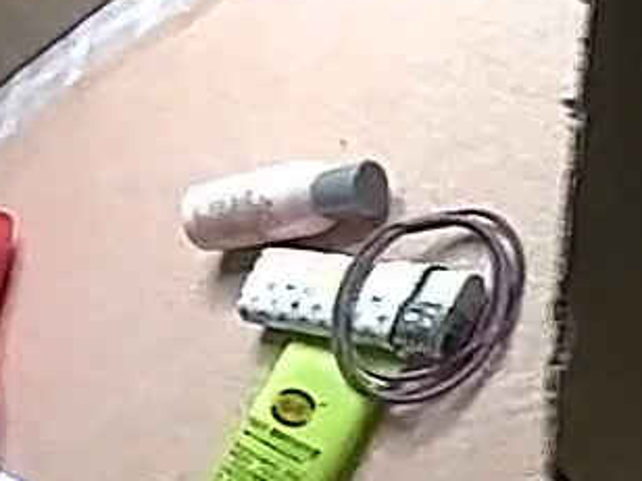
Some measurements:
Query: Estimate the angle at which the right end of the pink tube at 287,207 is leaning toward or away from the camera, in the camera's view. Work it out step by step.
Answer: Ends: right 394,193; left 180,223
Axis, left to right (right, down, forward): [0.77, -0.08, -0.64]
Result: toward by 41 degrees
